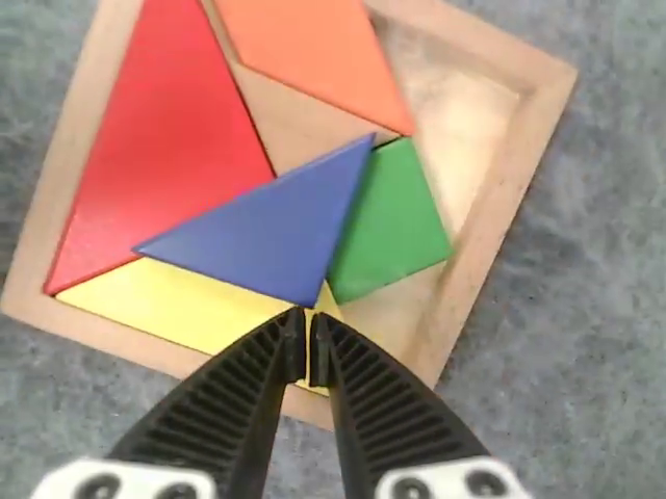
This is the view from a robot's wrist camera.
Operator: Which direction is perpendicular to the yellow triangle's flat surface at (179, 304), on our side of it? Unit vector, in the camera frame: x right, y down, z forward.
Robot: [0.05, 0.12, -0.99]
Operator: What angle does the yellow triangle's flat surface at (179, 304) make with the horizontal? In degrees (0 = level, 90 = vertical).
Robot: 3°
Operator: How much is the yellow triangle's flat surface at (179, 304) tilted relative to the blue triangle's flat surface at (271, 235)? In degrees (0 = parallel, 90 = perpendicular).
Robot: 3°
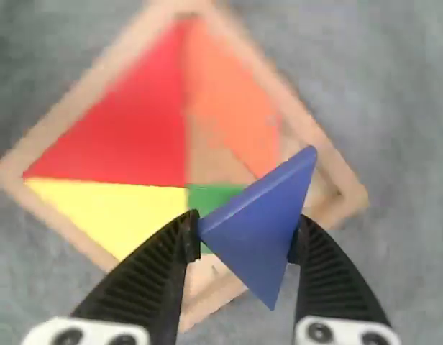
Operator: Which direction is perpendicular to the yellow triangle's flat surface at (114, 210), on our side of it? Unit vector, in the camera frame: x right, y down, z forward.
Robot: [0.05, 0.28, -0.96]
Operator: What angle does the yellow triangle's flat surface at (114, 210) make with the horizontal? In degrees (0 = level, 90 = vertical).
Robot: 4°
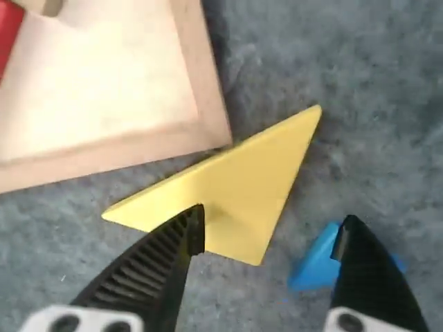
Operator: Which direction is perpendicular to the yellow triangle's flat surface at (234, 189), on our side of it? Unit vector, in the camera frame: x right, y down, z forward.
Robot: [-0.07, 0.35, -0.93]
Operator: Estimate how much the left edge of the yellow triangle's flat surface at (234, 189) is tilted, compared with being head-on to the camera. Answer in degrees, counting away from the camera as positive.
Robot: 2
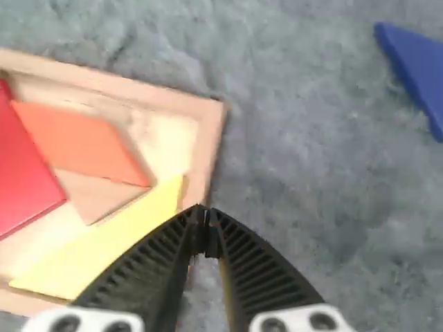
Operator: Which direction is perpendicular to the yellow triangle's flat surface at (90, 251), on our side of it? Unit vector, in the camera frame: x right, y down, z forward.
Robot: [-0.05, -0.05, -1.00]
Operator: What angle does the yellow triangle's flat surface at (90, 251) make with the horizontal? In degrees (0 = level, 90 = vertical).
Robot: 5°
